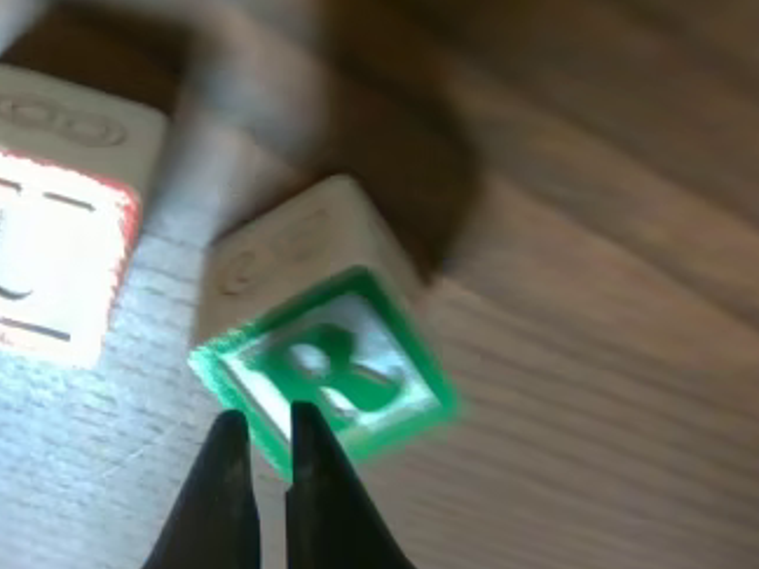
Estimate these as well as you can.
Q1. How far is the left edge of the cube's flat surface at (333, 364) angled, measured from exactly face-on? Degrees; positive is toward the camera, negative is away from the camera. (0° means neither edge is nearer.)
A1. 8

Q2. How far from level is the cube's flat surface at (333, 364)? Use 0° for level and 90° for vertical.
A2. 6 degrees

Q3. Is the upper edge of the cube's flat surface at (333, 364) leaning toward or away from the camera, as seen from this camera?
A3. toward

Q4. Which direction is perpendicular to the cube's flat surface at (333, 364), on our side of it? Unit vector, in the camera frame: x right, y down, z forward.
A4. x=0.17, y=0.43, z=-0.88

